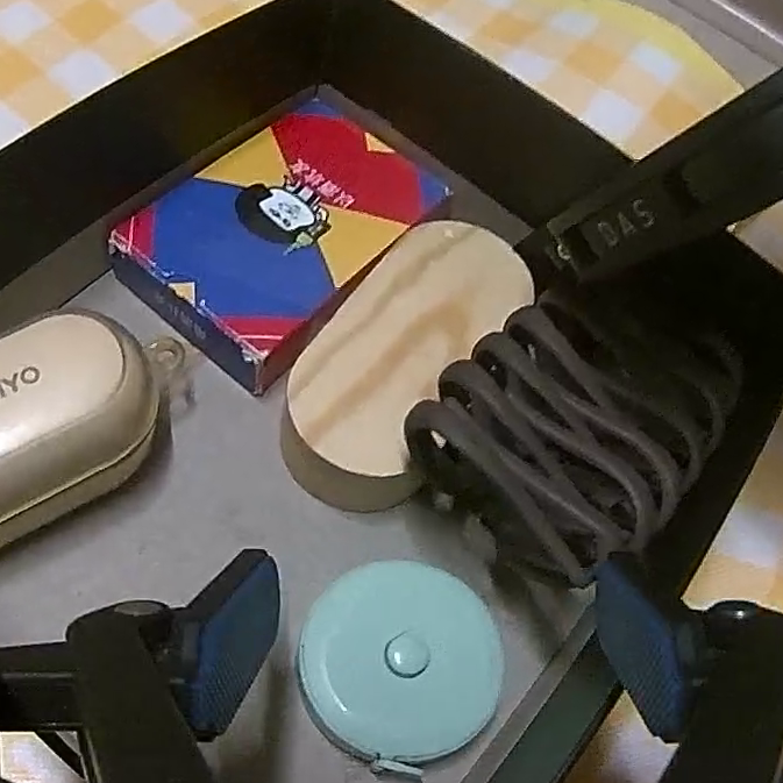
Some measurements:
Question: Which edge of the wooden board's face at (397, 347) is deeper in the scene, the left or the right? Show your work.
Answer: Normal (right, down, forward): (0.18, -0.50, -0.85)
Result: The right edge.

